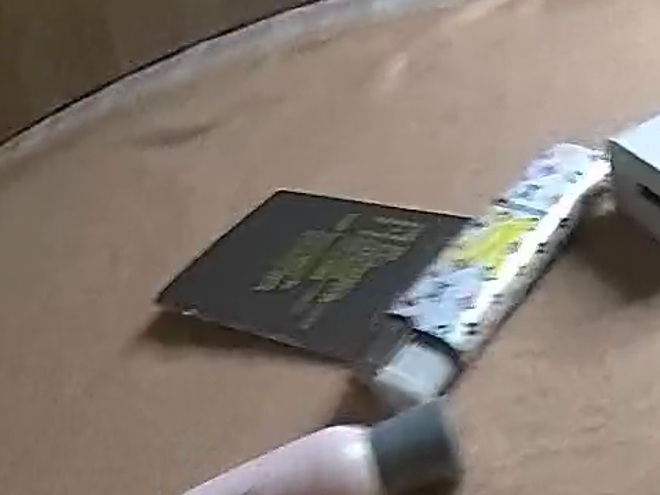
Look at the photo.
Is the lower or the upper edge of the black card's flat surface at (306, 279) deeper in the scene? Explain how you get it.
Normal (right, down, forward): (-0.31, -0.76, -0.58)
Result: upper
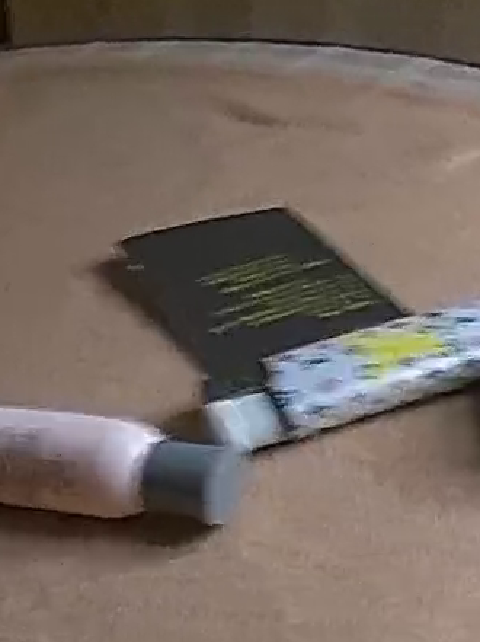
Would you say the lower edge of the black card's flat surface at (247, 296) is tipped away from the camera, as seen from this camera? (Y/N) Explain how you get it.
Normal (right, down, forward): (-0.11, -0.79, -0.60)
Result: N
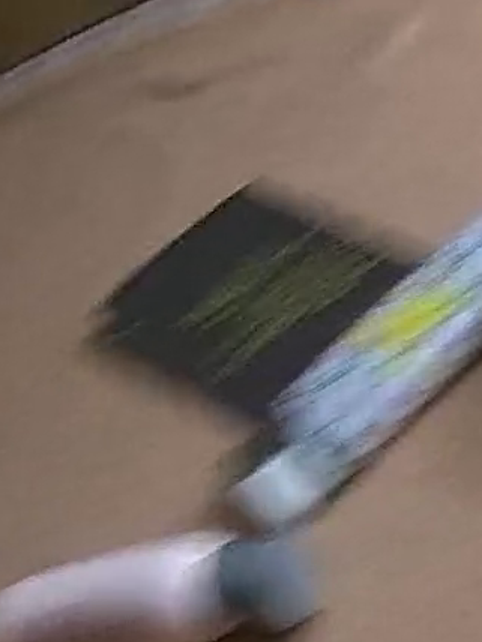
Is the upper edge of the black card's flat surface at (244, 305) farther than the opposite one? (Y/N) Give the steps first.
Normal (right, down, forward): (-0.56, -0.56, -0.61)
Result: Y
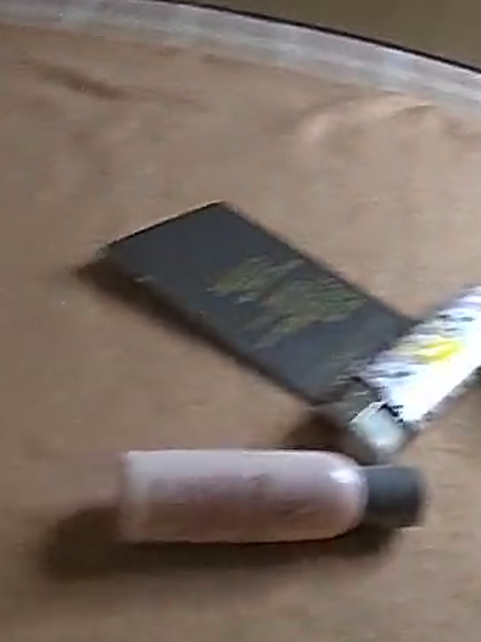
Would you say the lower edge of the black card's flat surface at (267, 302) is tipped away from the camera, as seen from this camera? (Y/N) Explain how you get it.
Normal (right, down, forward): (0.21, -0.70, -0.68)
Result: N
